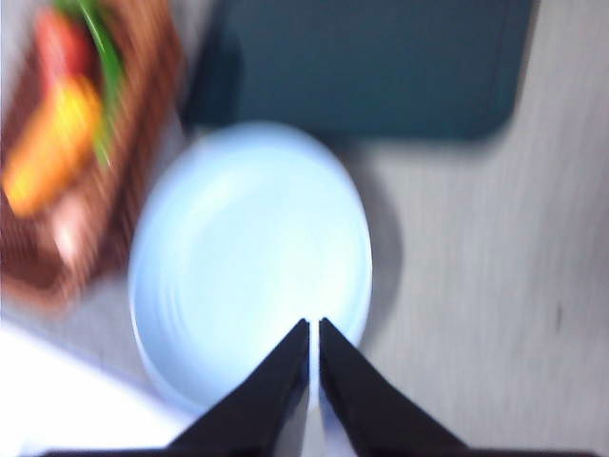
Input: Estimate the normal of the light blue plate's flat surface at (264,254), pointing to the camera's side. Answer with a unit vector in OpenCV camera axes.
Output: [-0.47, -0.20, -0.86]
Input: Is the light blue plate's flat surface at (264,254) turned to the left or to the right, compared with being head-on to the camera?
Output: to the left
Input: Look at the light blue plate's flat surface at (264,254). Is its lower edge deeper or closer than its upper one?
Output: closer
